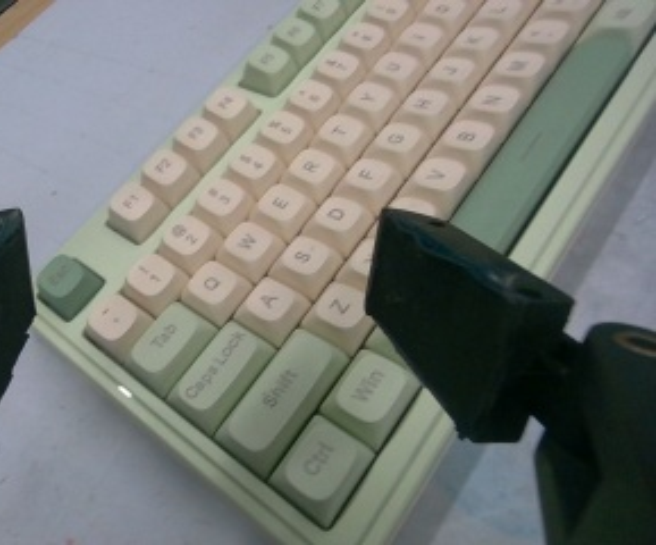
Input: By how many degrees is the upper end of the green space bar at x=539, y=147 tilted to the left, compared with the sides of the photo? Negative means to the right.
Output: -34
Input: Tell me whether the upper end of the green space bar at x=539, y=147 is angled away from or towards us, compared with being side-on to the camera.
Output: away from us
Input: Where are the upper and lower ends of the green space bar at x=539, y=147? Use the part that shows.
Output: x=617, y=33 and x=477, y=240
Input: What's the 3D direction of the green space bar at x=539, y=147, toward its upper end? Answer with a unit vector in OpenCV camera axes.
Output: (0.53, -0.73, 0.43)
